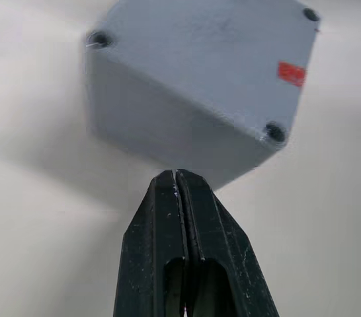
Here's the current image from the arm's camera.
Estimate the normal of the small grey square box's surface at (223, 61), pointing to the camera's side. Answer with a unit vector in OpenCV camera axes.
x=0.34, y=-0.41, z=-0.85
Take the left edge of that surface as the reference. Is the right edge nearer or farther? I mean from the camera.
farther
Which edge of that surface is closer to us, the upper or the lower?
the lower edge
